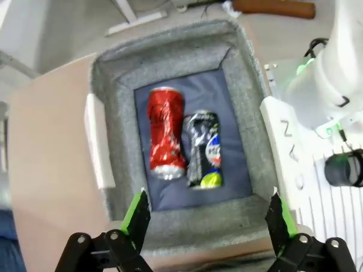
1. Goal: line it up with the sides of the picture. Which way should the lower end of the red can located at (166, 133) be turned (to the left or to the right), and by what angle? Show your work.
Ends: lower (167, 179); upper (165, 87)
Result: turn it left by 2 degrees
